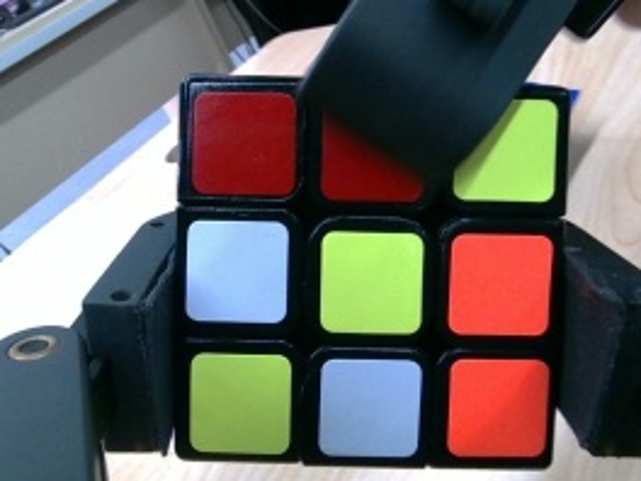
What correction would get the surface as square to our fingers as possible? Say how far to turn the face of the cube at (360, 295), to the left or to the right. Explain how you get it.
Normal (right, down, forward): (0.03, 0.07, -1.00)
Fingers: (-0.04, -0.31, 0.95)
Result: Turn it 1° to the right

